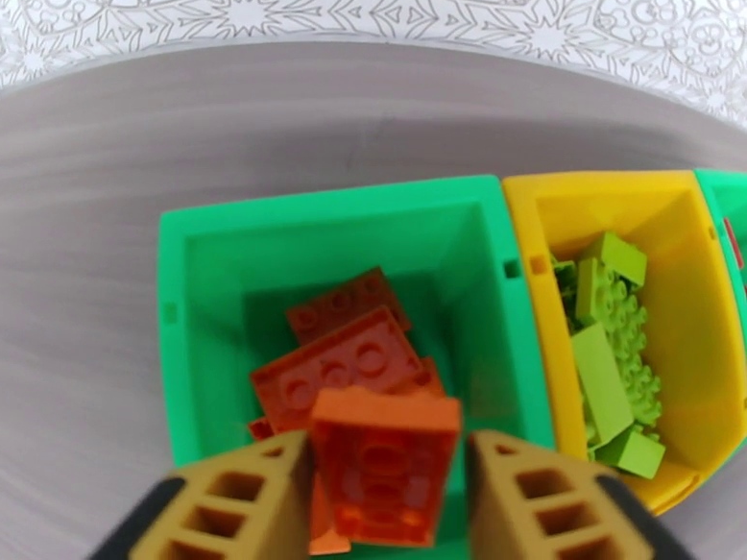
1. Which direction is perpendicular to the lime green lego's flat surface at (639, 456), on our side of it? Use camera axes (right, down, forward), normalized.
x=0.07, y=-0.22, z=-0.97
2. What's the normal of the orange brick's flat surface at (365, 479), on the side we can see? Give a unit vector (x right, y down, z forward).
x=-0.09, y=0.40, z=-0.91
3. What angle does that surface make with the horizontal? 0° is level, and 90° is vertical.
39°
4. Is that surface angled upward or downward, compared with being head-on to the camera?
downward
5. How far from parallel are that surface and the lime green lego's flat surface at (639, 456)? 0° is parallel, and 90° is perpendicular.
37°
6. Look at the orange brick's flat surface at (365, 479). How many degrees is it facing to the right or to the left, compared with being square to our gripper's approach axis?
4° to the left
